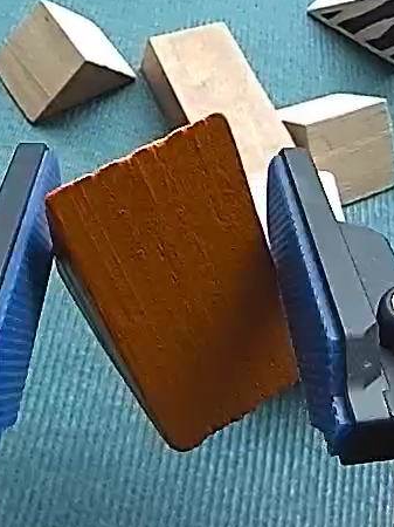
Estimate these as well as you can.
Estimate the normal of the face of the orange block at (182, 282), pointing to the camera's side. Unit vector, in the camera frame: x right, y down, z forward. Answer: [0.36, 0.43, -0.83]
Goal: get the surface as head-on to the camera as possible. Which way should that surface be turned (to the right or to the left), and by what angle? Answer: Turn it 23 deg to the left
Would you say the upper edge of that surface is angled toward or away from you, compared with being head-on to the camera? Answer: Toward me
